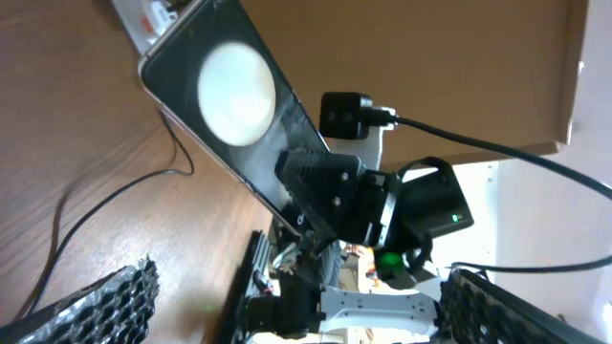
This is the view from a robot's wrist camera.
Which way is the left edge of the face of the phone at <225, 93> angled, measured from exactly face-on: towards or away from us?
towards us

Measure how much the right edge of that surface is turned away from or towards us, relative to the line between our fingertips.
away from us by 52 degrees

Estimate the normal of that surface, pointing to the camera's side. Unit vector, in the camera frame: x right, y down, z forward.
[0.79, 0.15, -0.59]

